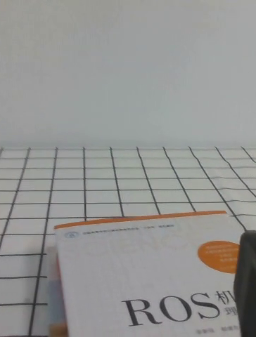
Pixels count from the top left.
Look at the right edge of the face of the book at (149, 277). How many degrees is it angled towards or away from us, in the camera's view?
5° away
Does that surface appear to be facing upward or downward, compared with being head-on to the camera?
Up
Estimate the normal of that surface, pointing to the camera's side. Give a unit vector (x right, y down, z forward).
(0.02, -0.92, -0.39)
